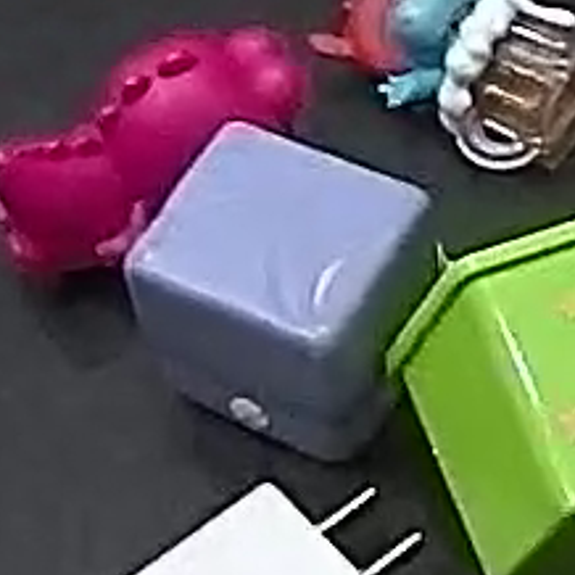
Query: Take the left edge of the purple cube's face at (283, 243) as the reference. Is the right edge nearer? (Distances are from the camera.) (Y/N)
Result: Y
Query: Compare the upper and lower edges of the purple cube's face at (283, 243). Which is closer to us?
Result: The lower edge
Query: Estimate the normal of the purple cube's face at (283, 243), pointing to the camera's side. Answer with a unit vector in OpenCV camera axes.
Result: (-0.15, -0.57, -0.81)
